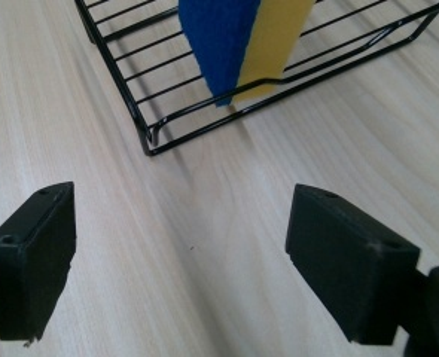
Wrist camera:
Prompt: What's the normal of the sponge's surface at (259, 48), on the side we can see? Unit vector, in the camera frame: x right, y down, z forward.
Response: [0.30, 0.89, -0.33]

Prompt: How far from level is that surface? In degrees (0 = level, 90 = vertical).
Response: 90 degrees

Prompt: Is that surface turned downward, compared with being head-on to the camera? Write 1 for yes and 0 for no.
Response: 1

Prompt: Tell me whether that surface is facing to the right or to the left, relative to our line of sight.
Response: Right

